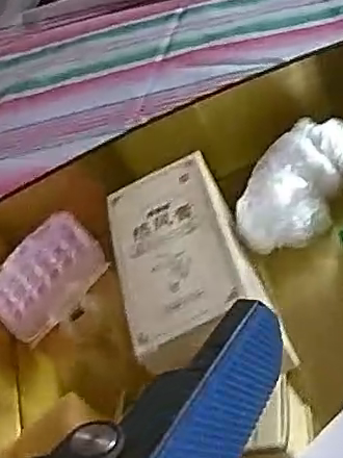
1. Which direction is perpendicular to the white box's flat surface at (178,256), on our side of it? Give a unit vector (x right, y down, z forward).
(-0.42, -0.64, -0.64)
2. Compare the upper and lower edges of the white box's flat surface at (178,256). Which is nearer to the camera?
The lower edge.
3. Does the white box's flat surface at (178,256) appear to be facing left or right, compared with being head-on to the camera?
Left.
